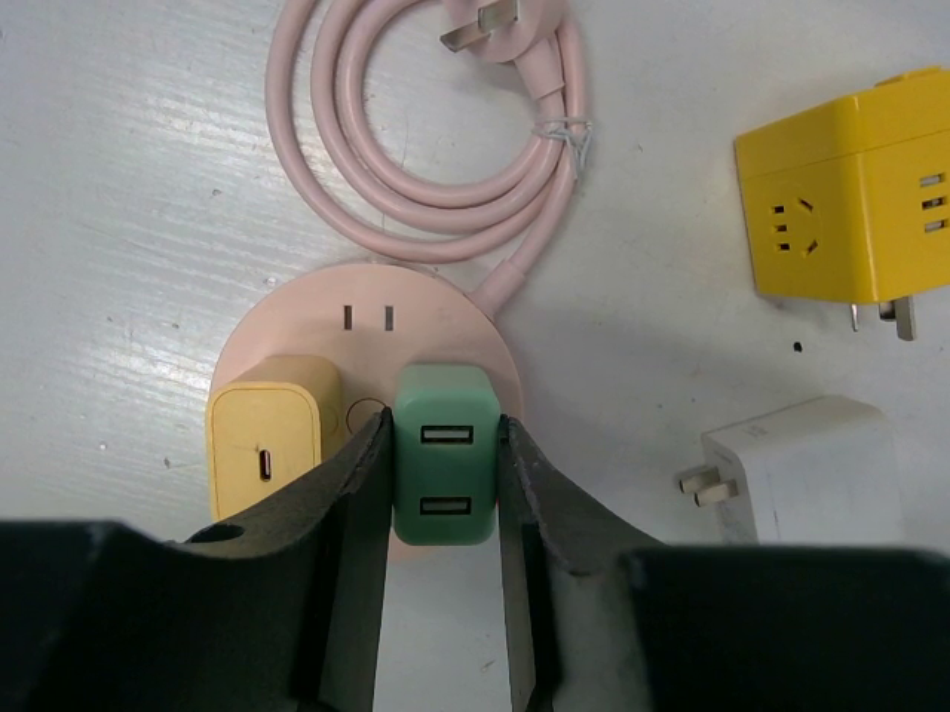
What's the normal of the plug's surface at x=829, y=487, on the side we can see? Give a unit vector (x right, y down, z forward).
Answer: [0.10, 0.14, -0.98]
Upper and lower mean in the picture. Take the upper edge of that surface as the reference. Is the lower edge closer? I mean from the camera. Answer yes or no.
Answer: No.
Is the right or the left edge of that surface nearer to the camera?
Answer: Left.
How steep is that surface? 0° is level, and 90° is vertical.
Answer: 1°.
